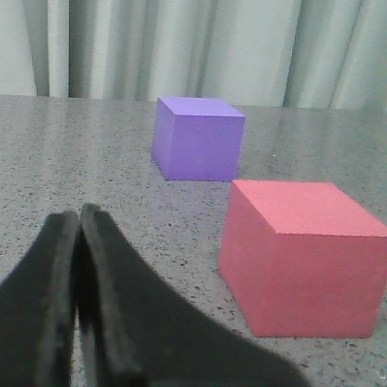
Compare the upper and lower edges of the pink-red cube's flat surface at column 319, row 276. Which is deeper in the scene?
Lower.
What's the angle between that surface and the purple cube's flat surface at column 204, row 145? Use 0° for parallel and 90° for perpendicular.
3 degrees.
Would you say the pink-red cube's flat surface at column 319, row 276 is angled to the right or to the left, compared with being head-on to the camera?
Right.
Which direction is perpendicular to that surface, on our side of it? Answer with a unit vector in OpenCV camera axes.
x=0.23, y=0.44, z=-0.87
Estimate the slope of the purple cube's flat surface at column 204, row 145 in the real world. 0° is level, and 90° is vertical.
90 degrees.
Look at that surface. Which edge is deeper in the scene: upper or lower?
Lower.
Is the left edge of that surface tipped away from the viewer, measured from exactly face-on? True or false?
False.
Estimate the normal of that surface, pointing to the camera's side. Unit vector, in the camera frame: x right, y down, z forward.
x=0.28, y=0.45, z=-0.85
